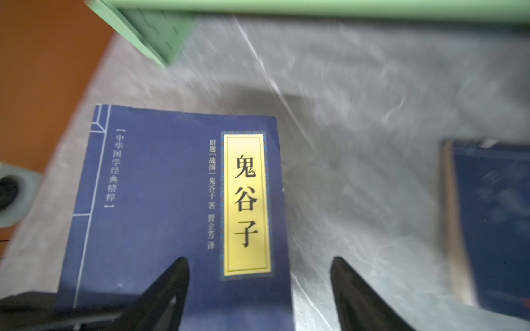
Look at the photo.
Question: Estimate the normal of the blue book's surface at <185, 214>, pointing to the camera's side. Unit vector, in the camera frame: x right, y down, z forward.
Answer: (0.20, -0.25, -0.95)

